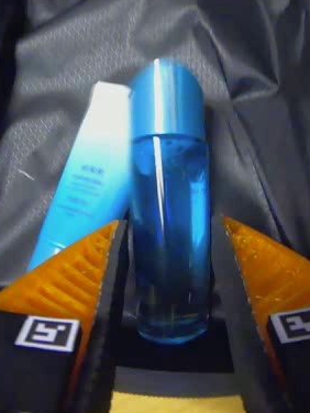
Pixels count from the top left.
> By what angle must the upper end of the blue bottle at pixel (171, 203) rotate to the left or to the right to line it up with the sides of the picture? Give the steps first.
Ends: upper (165, 58); lower (175, 345)
Result: turn it right by 2°
